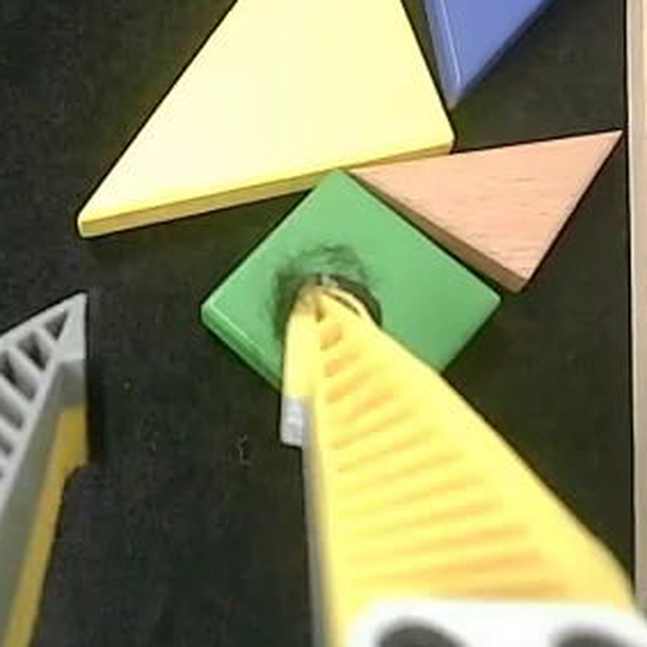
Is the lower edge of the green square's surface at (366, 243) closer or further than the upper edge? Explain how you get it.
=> Normal (right, down, forward): (0.14, -0.24, -0.96)
Result: closer
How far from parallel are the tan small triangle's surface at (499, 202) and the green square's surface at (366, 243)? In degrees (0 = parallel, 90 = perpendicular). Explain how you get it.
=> Normal (right, down, forward): (0.19, -0.30, -0.93)
Other normal: (0.14, -0.24, -0.96)
Result: 5 degrees
